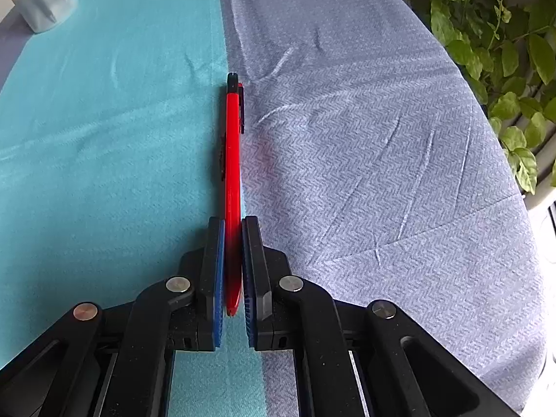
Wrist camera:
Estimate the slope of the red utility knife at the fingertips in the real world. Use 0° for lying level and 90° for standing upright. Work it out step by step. Ends: upper [233, 73]; lower [232, 315]
Axis, lower to upper (right, down, forward): x=-0.07, y=-0.91, z=0.40
Up: x=-0.07, y=-0.36, z=-0.93
Result: 3°
